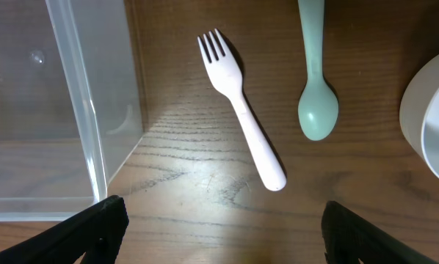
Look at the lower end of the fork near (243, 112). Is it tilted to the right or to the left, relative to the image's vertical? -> to the right
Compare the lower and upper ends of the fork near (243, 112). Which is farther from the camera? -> the lower end
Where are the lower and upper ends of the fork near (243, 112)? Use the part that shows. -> (279, 189) and (205, 32)
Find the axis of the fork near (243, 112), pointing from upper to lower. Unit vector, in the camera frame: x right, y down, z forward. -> (0.44, 0.84, 0.32)
